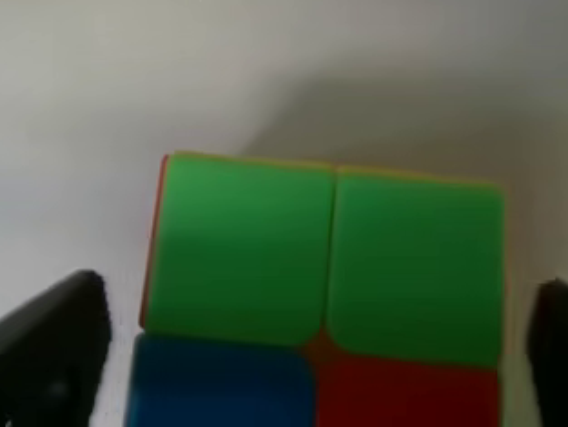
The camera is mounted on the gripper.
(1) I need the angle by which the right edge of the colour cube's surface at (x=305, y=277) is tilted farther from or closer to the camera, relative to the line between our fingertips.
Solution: 1° farther from the camera
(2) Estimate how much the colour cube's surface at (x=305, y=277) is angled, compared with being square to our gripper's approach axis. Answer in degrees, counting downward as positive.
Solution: -41
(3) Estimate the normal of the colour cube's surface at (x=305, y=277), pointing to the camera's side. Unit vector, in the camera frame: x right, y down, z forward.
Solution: [-0.04, -0.04, -1.00]
